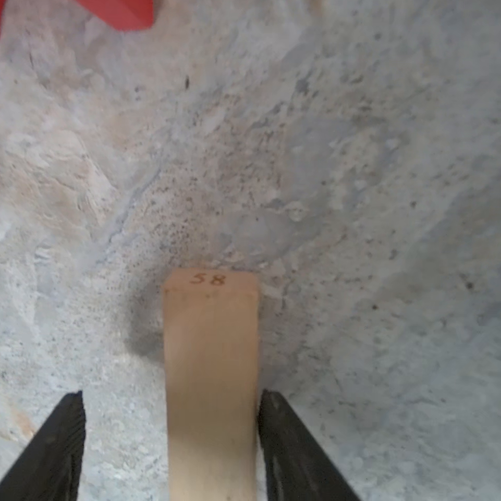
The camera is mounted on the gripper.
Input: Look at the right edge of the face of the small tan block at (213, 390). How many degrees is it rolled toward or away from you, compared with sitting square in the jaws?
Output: toward me by 12 degrees
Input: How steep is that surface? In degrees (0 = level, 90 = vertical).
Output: 5 degrees
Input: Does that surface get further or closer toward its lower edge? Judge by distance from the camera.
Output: further
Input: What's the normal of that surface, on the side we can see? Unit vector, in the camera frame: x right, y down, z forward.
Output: x=0.02, y=0.28, z=-0.96
